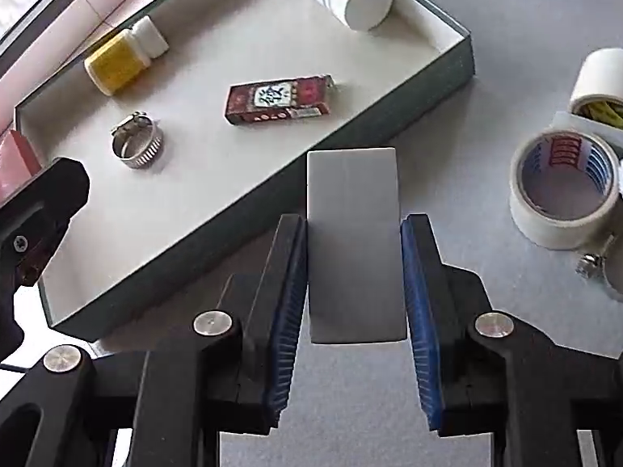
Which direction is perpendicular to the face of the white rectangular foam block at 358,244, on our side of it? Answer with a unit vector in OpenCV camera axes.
[-0.10, -0.14, -0.99]
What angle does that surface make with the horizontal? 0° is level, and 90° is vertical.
19 degrees
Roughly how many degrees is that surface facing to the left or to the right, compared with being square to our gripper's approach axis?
to the left by 1 degree
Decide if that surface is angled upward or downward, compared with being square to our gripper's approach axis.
upward
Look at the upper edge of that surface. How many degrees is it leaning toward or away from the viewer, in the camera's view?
away from the viewer by 6 degrees
